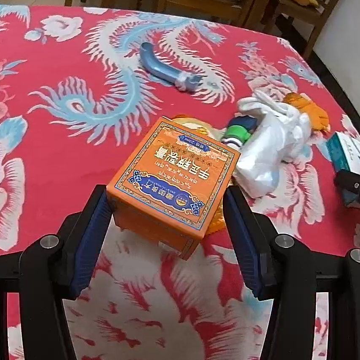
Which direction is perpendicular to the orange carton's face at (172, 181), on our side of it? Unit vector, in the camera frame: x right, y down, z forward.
[0.14, -0.45, -0.88]
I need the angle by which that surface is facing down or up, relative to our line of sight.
26 degrees up
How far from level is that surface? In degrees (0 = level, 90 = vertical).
8 degrees
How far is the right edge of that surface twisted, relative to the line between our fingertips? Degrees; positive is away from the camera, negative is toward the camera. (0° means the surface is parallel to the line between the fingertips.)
5
